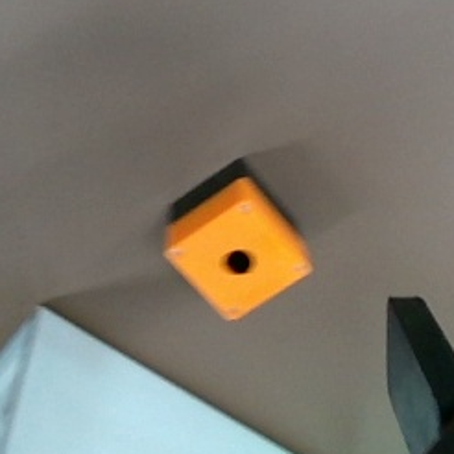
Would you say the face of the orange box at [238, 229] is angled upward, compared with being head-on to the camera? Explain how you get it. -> Normal (right, down, forward): [0.04, 0.55, -0.83]
Result: no
